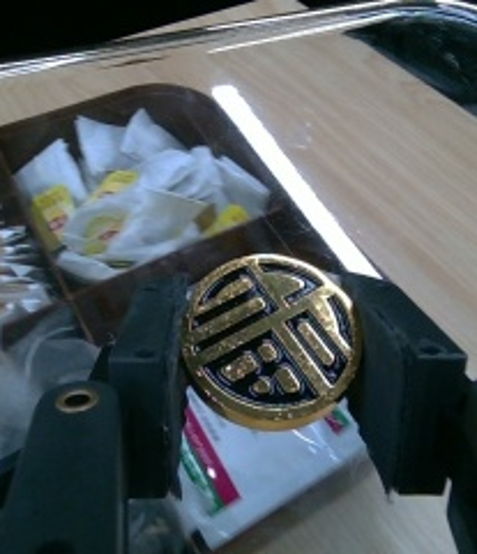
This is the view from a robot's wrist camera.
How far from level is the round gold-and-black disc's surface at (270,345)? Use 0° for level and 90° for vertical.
7 degrees.

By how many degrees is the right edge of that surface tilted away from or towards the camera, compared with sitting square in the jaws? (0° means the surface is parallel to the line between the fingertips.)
6 degrees towards.

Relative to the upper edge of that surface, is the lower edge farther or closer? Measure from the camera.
Closer.

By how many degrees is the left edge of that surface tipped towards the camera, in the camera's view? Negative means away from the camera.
-1

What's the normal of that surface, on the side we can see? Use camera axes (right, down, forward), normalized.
x=-0.07, y=-0.59, z=-0.80

